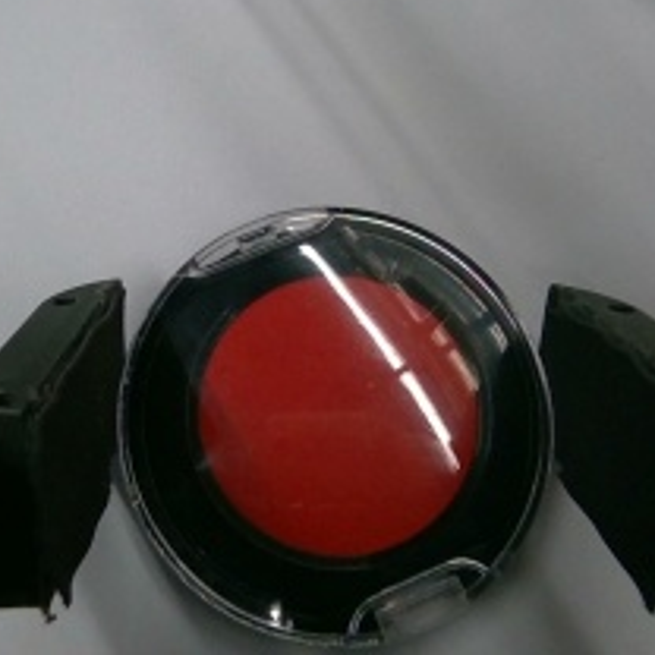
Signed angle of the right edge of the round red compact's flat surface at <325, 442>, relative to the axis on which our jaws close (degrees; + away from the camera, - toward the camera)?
-1

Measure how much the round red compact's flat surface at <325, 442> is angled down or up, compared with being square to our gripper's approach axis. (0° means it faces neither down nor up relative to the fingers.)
33° up.

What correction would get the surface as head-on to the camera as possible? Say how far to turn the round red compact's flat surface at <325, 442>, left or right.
Turn it 5° left.

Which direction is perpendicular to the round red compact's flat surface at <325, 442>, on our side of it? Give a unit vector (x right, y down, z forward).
(0.09, -0.21, -0.97)

